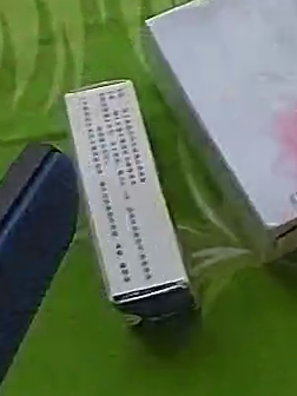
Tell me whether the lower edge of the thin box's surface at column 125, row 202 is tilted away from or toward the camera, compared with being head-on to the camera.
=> toward the camera
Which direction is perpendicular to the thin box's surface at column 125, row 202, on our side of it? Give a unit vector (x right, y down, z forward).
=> (-0.07, -0.37, -0.93)
